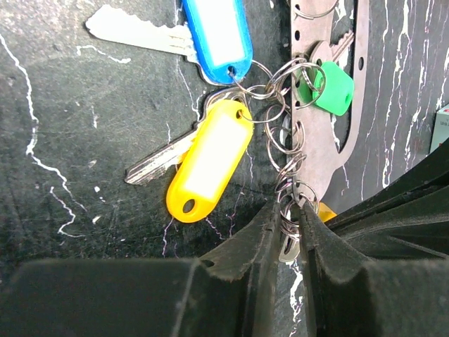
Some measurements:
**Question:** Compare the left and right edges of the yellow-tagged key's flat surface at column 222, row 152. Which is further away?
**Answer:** The right edge.

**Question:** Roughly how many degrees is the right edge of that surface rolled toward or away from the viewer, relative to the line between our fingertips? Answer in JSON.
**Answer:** {"direction": "away", "degrees": 49}

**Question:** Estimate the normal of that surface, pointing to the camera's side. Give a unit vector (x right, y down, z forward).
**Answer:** [0.60, 0.20, -0.77]

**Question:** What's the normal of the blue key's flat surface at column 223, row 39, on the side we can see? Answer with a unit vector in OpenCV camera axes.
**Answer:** [0.59, 0.18, -0.79]

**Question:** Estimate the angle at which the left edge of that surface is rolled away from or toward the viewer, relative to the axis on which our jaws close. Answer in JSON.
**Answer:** {"direction": "toward", "degrees": 48}

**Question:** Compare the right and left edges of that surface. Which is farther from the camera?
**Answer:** The right edge.

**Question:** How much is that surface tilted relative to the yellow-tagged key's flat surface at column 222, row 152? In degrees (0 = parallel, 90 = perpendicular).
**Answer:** 2 degrees.

